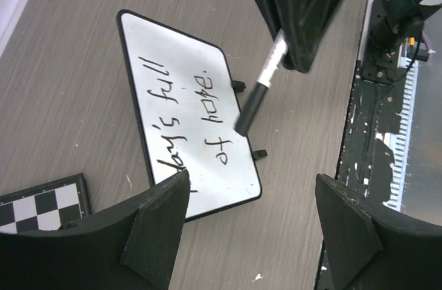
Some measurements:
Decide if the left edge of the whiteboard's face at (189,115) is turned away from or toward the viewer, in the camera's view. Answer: toward
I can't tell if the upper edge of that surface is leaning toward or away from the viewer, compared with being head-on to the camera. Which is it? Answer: away
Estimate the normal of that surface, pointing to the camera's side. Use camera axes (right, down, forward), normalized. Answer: [0.69, -0.32, -0.65]
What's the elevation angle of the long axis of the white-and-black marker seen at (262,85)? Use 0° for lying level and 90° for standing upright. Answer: 10°
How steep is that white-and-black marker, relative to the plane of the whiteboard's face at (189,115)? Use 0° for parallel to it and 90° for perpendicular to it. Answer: 38°
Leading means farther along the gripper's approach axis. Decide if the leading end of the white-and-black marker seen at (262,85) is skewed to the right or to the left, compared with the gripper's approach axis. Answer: right
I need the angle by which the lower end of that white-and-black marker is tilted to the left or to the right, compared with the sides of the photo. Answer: left by 26°
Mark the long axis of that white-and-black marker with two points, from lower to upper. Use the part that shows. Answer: (238,134) and (287,32)
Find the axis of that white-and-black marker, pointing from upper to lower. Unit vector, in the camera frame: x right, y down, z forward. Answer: [-0.43, 0.90, 0.05]
